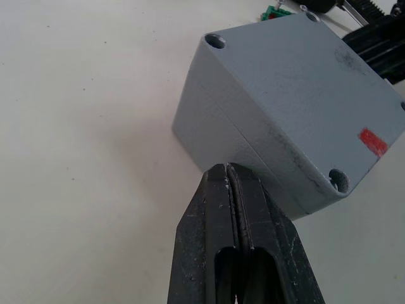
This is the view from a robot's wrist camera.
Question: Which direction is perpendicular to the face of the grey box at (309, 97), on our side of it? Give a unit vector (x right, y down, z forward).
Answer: [0.31, -0.44, -0.84]

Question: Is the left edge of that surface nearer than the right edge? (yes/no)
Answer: Yes.

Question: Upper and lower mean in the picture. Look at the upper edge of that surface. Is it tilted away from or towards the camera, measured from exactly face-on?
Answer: Away.

